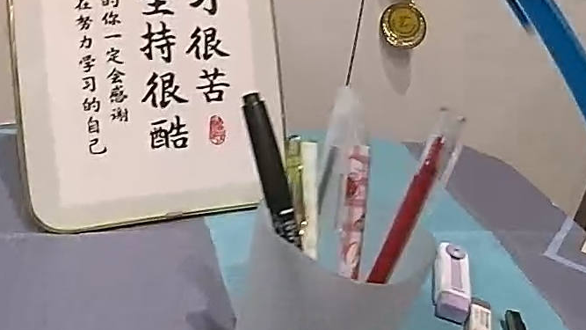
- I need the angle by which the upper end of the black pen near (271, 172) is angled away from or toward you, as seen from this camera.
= 3 degrees toward me
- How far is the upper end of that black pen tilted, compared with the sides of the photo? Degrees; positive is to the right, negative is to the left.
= -15
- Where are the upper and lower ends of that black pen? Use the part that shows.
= (249, 93) and (292, 251)
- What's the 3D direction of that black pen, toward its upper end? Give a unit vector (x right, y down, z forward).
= (-0.25, -0.97, -0.05)
